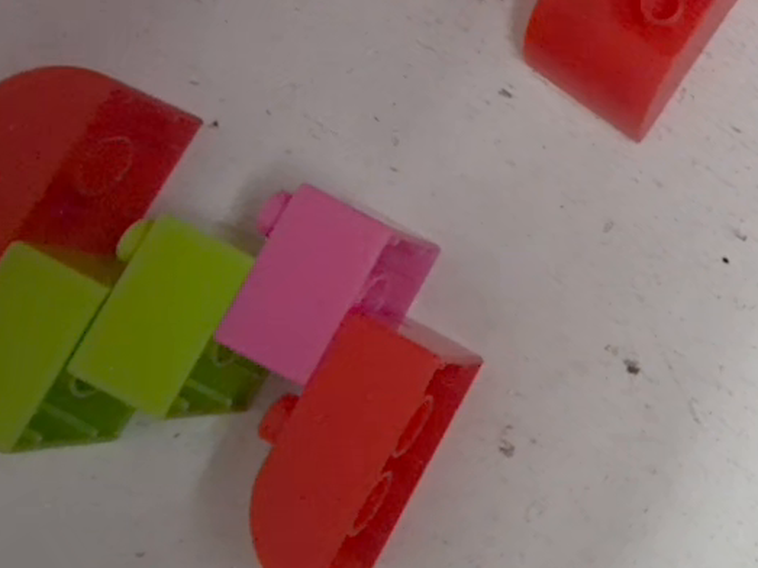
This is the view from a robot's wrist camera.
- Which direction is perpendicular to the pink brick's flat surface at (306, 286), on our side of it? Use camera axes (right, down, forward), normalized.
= [-0.34, -0.09, -0.94]
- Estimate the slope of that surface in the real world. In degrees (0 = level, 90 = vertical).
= 1°
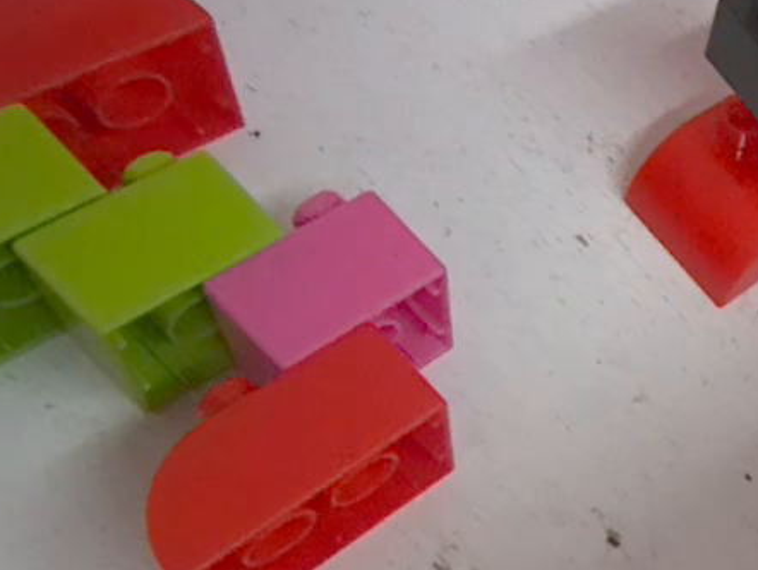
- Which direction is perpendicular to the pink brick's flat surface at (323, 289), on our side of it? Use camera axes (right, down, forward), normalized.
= [-0.08, -0.49, -0.87]
